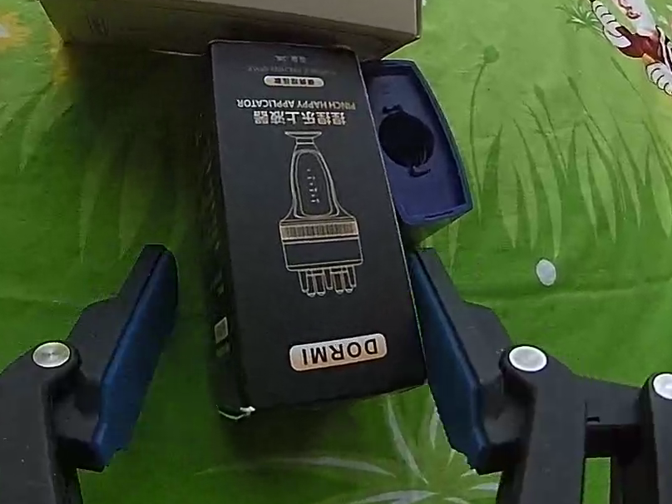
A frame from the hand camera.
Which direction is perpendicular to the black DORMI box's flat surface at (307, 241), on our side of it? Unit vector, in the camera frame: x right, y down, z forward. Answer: [0.36, -0.27, -0.89]
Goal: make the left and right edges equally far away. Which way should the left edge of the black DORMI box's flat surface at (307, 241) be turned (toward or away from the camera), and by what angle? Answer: turn it away from the camera by 19 degrees
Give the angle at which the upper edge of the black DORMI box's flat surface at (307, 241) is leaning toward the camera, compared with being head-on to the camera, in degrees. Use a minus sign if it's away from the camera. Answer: -17
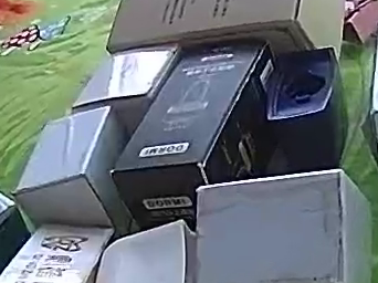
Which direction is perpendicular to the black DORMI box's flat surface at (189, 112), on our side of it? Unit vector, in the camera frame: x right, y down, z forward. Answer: [-0.36, -0.77, -0.53]
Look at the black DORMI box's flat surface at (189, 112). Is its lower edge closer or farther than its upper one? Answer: closer
